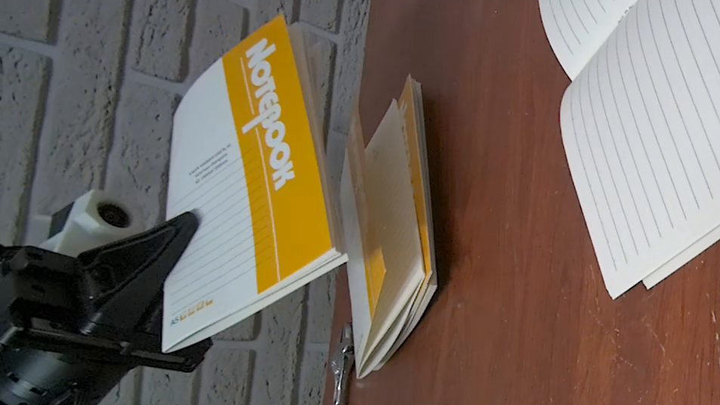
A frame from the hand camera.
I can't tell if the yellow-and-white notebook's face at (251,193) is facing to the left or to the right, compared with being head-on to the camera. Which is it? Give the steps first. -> Normal (right, down, forward): (-0.78, -0.31, -0.54)
Result: left
